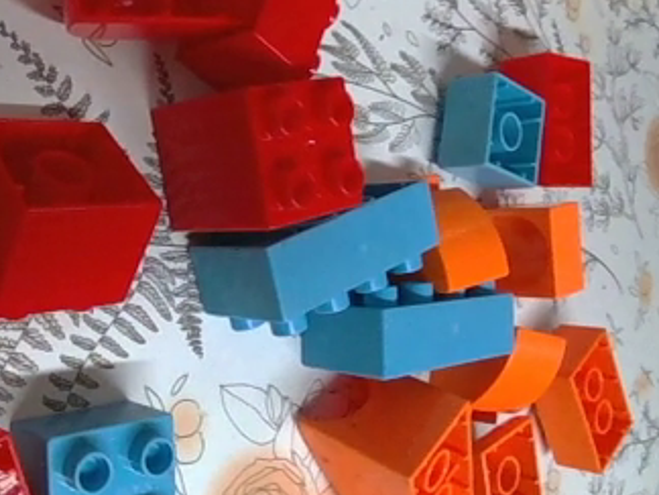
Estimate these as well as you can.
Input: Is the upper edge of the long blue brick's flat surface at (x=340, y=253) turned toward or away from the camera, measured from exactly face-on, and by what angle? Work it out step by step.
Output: Normal (right, down, forward): x=0.72, y=0.01, z=-0.70
Result: toward by 1°
